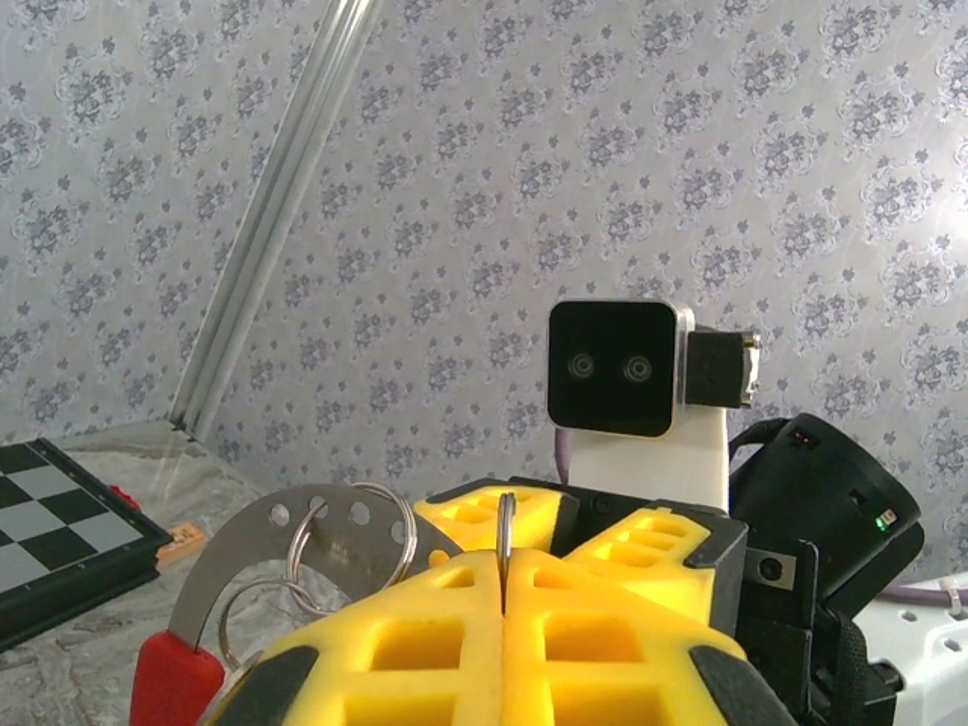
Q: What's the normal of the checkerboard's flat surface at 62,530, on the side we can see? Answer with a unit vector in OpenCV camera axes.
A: [0.44, -0.88, -0.20]
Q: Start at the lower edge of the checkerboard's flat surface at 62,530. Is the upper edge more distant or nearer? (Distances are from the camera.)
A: more distant
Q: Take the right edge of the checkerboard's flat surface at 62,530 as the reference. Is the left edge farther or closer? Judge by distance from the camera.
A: closer
